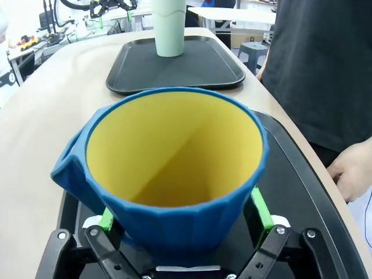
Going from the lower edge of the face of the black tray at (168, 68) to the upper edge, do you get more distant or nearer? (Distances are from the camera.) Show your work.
Normal (right, down, forward): x=-0.01, y=-0.74, z=-0.67
Result: more distant
